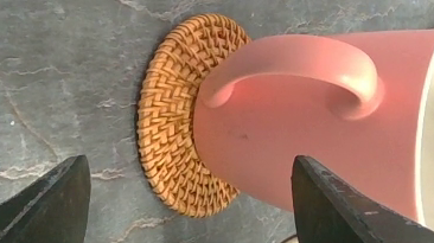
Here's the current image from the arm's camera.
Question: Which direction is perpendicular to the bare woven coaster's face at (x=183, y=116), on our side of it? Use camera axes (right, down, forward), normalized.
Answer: (0.79, 0.06, -0.61)

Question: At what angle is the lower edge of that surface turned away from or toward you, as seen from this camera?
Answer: 5 deg away

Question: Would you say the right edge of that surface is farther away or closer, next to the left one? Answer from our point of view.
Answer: Farther away

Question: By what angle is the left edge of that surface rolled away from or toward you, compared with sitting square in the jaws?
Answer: 50 deg toward

